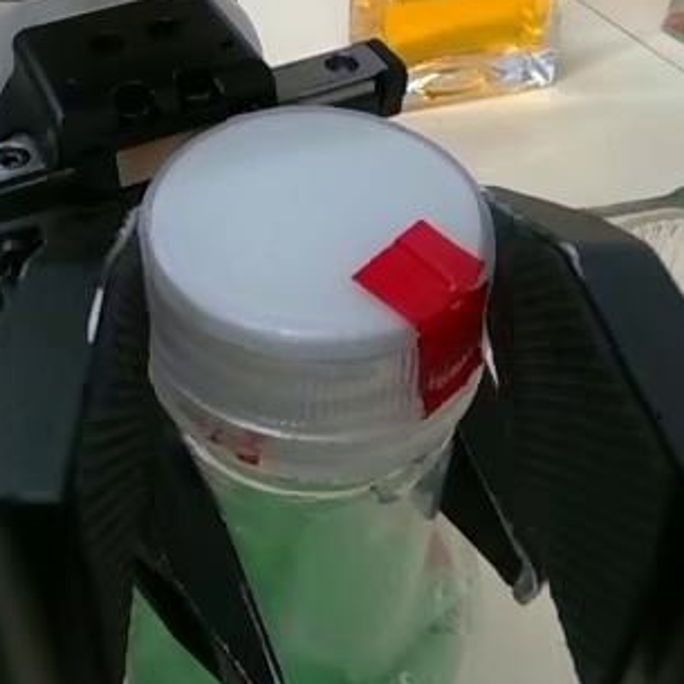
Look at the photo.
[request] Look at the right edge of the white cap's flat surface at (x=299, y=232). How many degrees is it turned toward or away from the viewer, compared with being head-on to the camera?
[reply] 2 degrees toward the viewer
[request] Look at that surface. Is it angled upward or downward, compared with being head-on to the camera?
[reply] upward
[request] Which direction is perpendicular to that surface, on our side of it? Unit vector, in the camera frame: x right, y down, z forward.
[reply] [0.01, -0.67, -0.74]
